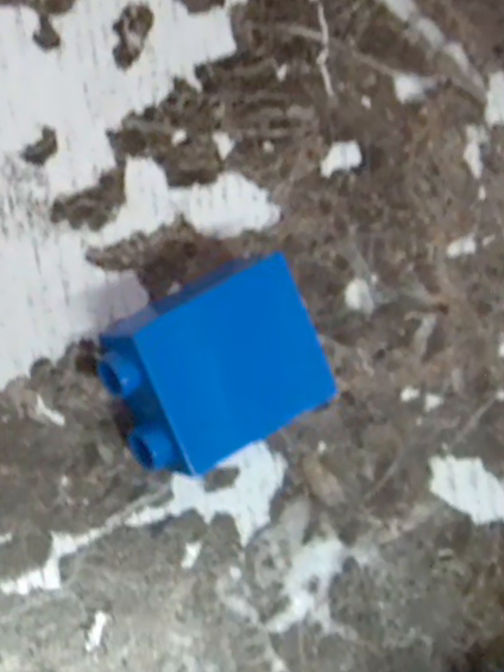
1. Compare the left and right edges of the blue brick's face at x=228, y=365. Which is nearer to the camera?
left
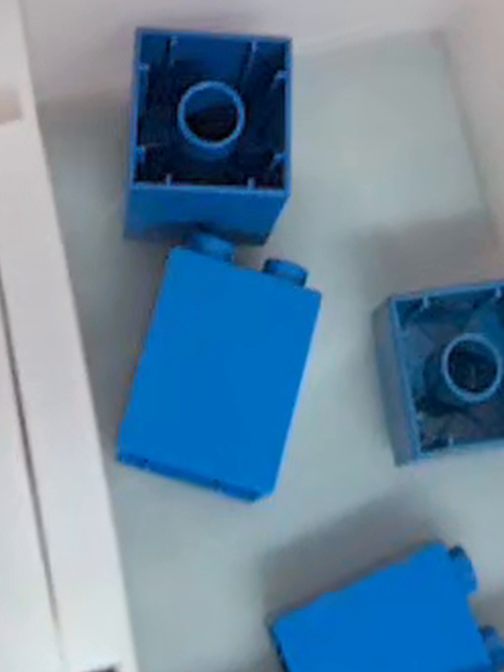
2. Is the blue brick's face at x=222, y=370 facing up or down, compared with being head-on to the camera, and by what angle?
7° up
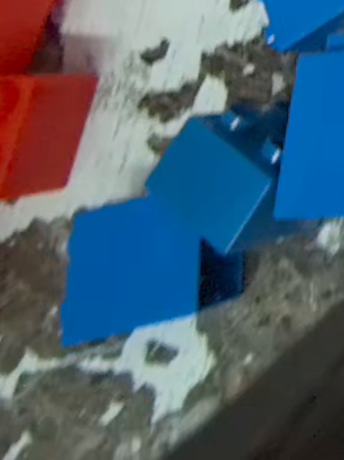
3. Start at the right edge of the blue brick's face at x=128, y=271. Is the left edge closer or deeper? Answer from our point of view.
deeper
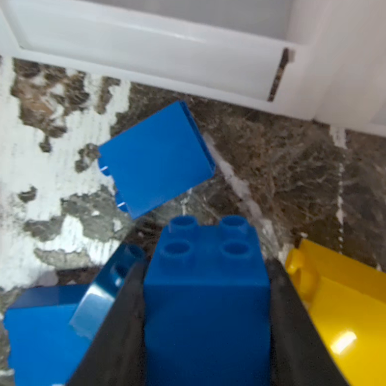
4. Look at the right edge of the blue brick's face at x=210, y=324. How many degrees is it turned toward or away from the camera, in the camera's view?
1° toward
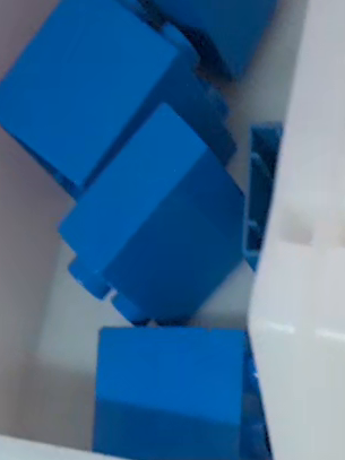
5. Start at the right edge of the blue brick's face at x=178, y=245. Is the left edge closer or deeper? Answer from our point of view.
closer
